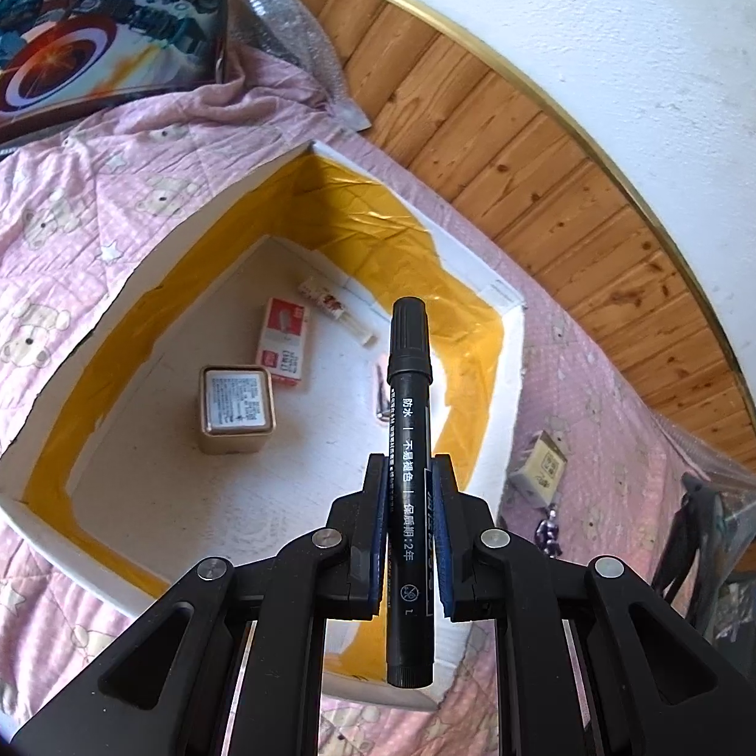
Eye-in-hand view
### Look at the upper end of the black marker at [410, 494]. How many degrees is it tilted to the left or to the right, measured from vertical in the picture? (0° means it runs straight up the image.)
0°

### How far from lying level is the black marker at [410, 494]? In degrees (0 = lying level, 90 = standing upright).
2°

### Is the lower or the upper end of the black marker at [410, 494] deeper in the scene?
the upper end

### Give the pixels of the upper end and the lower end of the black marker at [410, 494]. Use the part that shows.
[411, 296] and [408, 688]

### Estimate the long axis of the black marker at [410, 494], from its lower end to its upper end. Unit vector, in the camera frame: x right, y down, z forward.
x=0.05, y=-0.88, z=0.48

